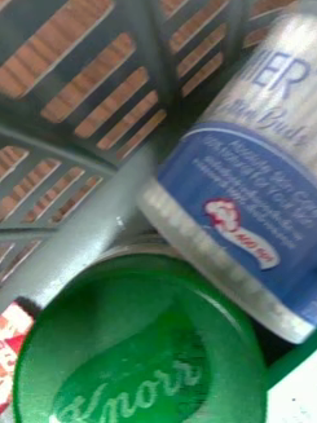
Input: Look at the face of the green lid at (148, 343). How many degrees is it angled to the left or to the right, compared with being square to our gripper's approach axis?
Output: left by 3 degrees
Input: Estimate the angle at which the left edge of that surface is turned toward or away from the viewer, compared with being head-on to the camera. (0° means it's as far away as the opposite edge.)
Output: away by 5 degrees
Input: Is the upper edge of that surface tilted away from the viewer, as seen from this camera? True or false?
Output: false
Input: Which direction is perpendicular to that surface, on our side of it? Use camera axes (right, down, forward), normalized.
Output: (-0.05, 0.07, -1.00)
